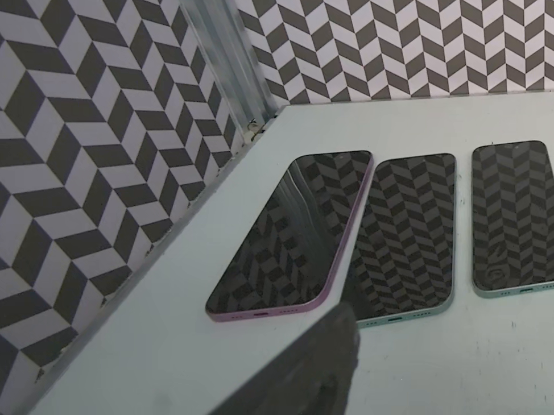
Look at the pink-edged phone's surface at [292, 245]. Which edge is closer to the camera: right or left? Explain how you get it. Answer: Normal (right, down, forward): (-0.32, -0.72, -0.62)
Result: Right
